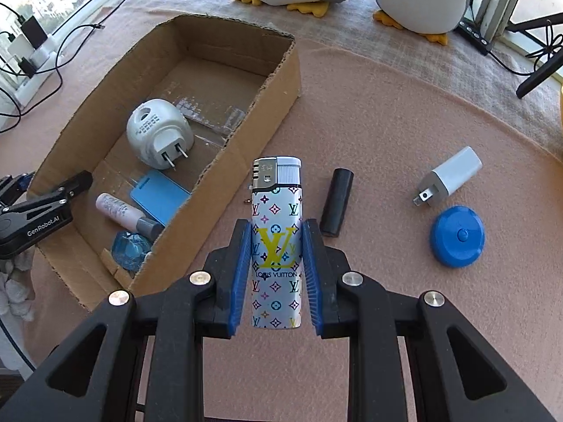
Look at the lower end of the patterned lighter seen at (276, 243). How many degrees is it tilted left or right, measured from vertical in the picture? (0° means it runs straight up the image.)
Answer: 1° left
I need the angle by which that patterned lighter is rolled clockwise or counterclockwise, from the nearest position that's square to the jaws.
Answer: 1° clockwise
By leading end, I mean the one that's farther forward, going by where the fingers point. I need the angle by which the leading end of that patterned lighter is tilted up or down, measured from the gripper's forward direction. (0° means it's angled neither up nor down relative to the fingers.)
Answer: 60° up
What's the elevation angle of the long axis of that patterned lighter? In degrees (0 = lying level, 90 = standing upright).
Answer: 12°
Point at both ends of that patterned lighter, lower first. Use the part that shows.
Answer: (275, 329) and (277, 156)
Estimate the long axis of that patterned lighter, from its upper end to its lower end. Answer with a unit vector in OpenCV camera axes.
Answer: [-0.01, 1.00, -0.07]
